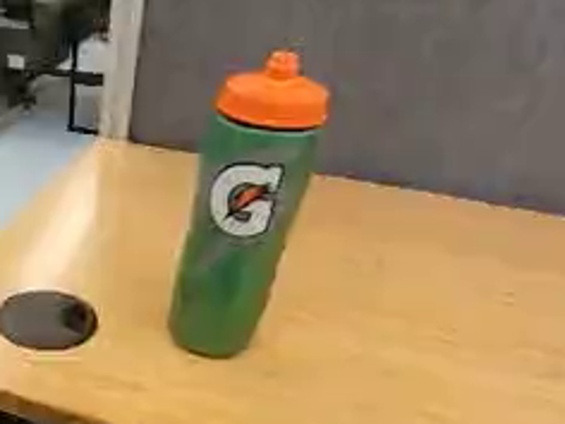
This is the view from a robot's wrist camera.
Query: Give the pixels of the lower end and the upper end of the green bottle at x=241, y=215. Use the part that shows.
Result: x=203, y=354 and x=286, y=51
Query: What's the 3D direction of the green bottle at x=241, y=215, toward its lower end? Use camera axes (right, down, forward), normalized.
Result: [-0.23, 0.90, 0.36]
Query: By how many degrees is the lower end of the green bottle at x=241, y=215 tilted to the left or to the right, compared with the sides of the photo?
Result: Left by 15 deg.
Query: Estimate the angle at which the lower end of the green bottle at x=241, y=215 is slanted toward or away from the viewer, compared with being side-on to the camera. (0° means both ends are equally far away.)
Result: Away by 23 deg.
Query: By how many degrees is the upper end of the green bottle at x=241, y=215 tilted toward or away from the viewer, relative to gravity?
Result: Away by 2 deg.
